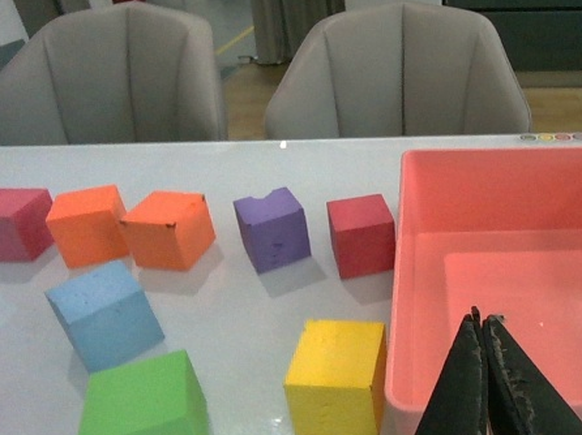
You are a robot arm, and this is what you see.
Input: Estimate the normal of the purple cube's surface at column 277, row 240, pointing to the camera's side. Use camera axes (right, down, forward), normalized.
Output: x=0.32, y=0.50, z=-0.80
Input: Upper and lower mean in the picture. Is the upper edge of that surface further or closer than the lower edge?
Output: Closer.
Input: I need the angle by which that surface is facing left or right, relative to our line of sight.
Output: 21° right.
